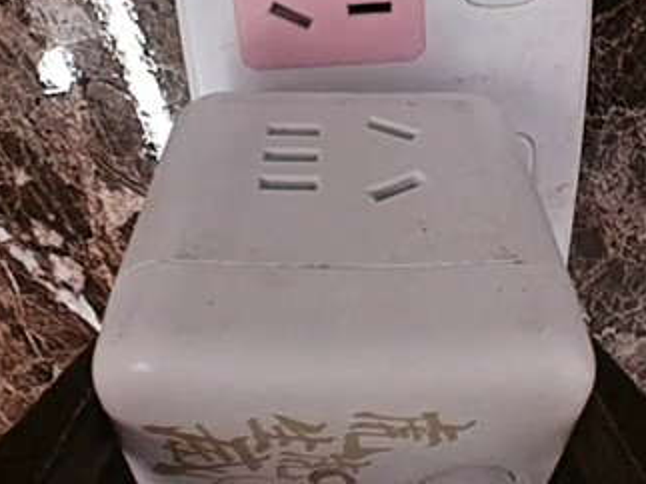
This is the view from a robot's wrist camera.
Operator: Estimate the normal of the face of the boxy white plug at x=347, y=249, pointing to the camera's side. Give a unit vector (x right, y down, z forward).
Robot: (0.01, -0.72, -0.69)
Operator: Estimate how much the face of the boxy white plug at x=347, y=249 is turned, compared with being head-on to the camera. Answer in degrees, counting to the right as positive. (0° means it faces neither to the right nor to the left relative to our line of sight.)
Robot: 2
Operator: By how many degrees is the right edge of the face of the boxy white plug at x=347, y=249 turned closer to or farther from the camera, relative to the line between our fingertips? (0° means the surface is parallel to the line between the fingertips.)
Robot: 2° farther from the camera
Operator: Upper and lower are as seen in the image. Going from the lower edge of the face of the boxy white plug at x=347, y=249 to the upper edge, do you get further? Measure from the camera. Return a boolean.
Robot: true
